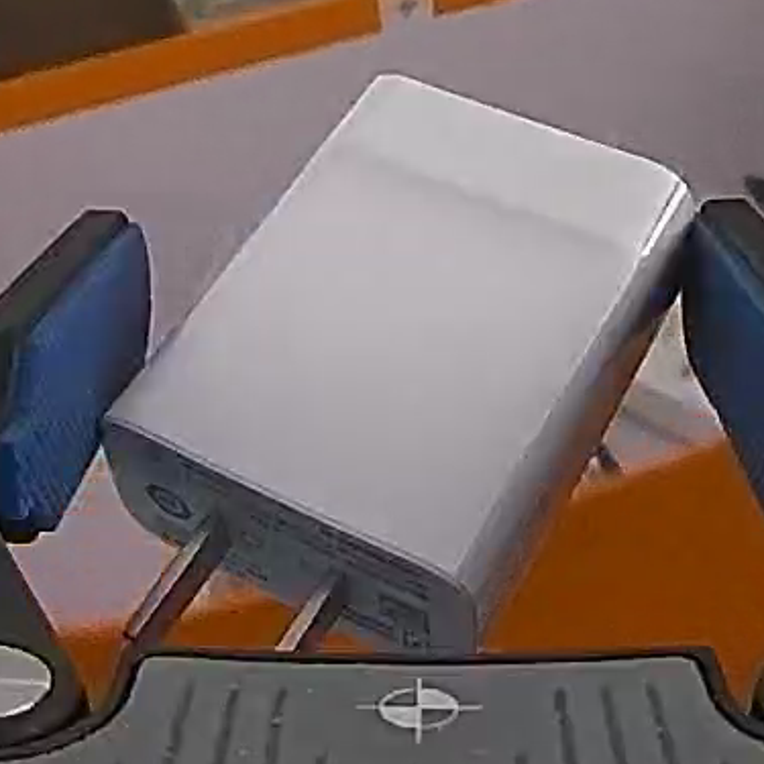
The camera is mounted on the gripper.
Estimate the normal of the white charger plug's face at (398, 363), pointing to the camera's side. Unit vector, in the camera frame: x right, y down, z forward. [-0.07, -0.56, -0.83]
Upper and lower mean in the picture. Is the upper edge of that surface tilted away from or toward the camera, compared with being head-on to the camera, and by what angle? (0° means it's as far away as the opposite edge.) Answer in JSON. {"direction": "away", "degrees": 35}
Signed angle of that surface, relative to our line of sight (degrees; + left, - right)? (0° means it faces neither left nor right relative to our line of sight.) 4
